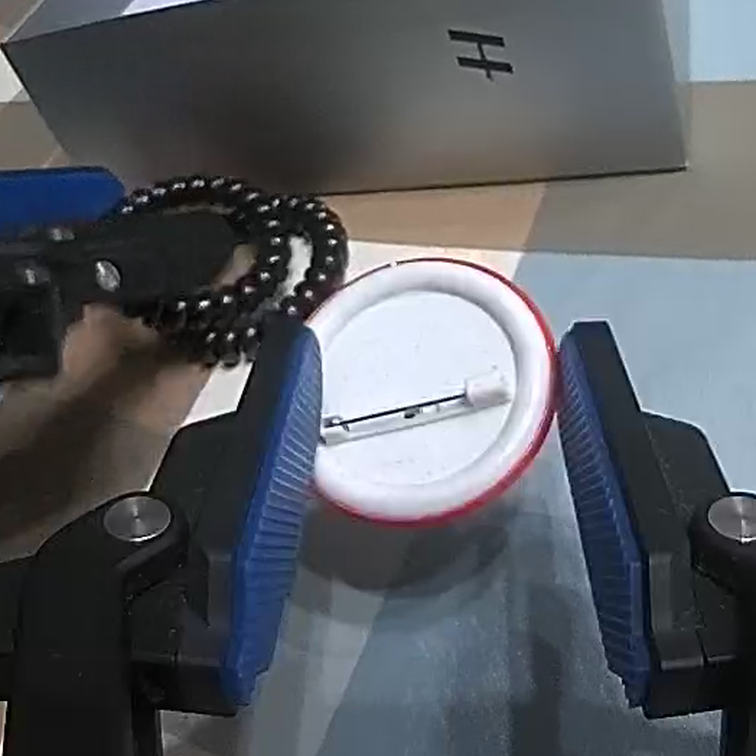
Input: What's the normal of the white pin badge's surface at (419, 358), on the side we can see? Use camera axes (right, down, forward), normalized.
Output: x=-0.19, y=-0.36, z=-0.91
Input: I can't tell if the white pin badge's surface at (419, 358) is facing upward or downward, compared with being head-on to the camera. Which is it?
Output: Upward
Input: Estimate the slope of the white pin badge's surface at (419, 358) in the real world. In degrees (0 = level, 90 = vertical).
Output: 17°
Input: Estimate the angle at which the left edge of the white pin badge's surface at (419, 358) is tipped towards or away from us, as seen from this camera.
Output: 10° away from us
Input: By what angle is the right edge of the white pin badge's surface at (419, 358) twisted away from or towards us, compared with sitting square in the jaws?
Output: 8° towards us
